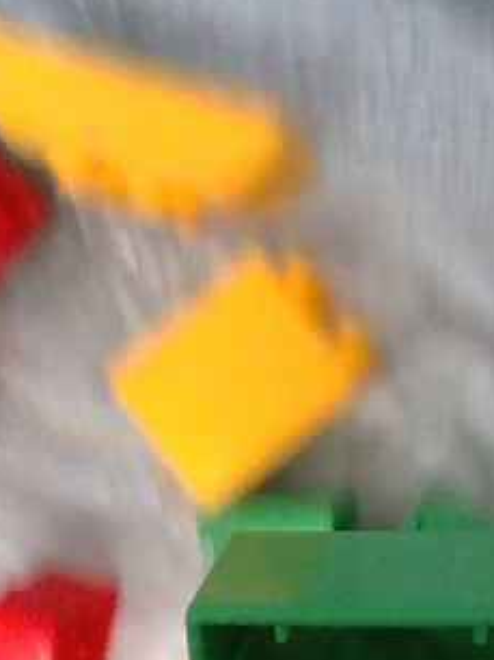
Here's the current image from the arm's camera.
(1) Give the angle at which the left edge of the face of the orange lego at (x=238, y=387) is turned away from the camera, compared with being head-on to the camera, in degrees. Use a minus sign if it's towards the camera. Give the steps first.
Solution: Normal (right, down, forward): [-0.27, -0.04, -0.96]
Result: 16
